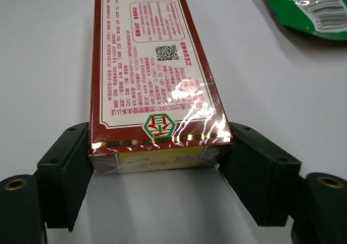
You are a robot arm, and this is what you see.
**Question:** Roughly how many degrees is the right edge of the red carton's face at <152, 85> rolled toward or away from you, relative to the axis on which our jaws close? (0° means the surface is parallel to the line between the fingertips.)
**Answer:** 2° toward

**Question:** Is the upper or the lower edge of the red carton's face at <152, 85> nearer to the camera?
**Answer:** Lower

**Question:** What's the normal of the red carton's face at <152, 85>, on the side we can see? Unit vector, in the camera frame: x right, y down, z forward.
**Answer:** [0.11, -0.45, -0.89]

